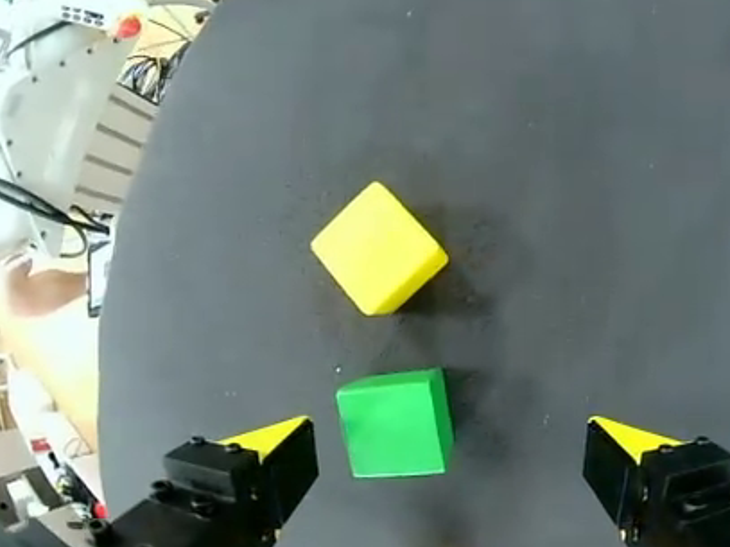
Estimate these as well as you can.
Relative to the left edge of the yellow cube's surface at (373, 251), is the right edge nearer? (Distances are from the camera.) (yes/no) Yes
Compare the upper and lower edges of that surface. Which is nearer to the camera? The lower edge
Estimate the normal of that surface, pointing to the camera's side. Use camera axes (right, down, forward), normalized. x=-0.34, y=-0.08, z=-0.94
